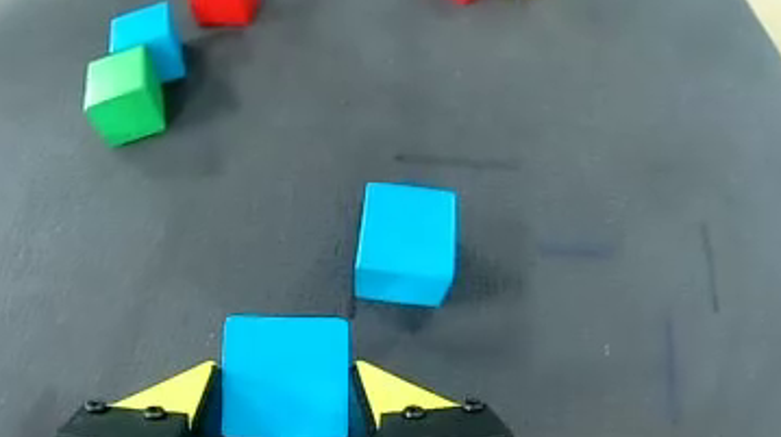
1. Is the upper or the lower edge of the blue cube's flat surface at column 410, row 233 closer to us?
Lower
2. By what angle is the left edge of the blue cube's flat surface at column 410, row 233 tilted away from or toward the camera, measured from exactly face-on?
Toward by 6 degrees
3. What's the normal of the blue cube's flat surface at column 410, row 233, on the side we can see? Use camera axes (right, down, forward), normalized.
(0.05, -0.44, -0.89)
